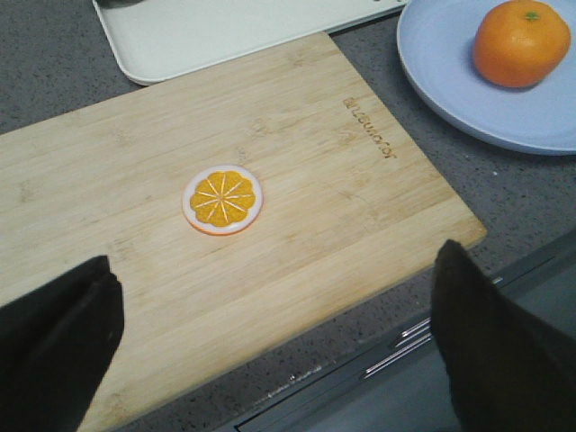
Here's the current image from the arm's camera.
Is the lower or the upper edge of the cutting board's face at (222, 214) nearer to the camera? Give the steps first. Normal (right, down, forward): (0.03, -0.48, -0.88)
Result: Lower
